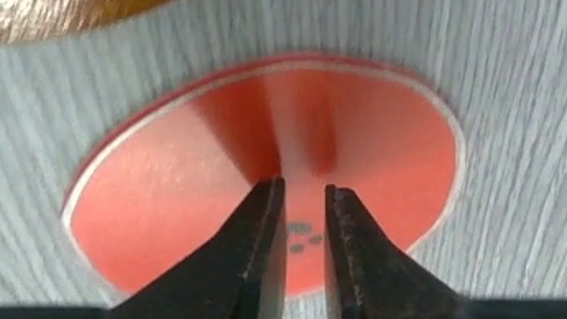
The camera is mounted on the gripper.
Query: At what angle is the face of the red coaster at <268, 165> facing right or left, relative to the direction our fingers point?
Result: right by 11°
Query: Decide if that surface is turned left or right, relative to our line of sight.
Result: right
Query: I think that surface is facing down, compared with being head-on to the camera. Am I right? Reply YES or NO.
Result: YES
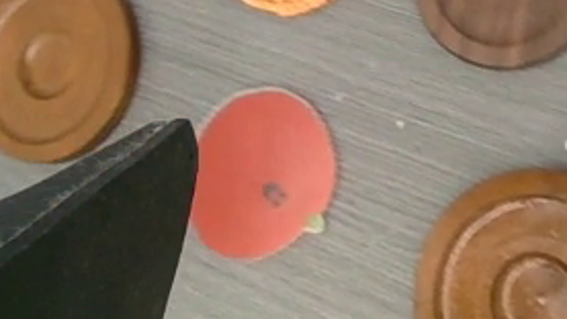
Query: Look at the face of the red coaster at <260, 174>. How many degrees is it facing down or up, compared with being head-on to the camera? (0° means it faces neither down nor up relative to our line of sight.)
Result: up by 2°
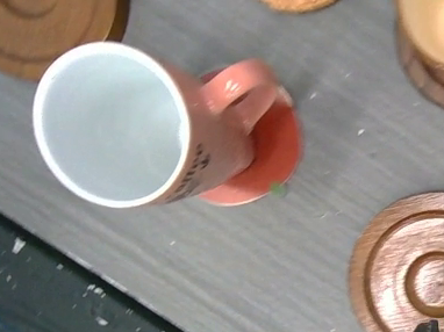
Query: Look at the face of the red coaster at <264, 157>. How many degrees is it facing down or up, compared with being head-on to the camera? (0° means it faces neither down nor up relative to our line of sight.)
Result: 0°
